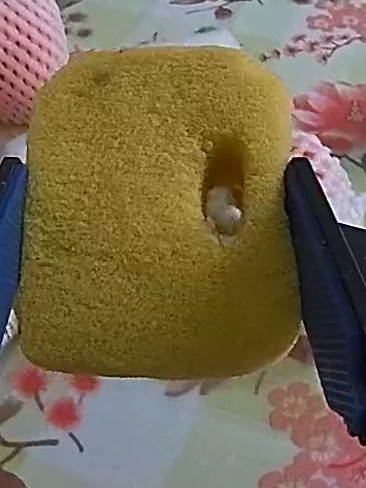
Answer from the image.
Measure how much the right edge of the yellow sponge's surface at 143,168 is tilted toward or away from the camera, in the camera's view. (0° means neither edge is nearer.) 6° toward.
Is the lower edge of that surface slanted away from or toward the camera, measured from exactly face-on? Toward.
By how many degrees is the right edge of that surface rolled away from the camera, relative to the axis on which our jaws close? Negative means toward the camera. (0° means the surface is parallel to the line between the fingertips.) -5
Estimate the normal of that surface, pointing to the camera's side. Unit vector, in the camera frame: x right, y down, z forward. [-0.04, -0.32, -0.95]
